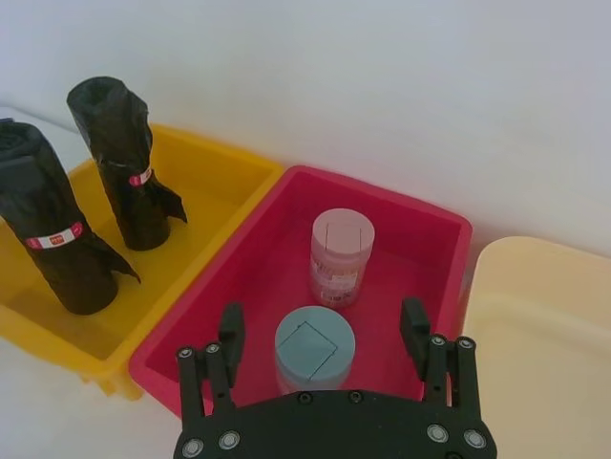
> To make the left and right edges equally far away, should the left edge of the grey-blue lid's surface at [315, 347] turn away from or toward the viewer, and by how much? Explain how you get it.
Normal (right, down, forward): x=0.06, y=-0.68, z=-0.73
Result: turn it away from the viewer by 5°
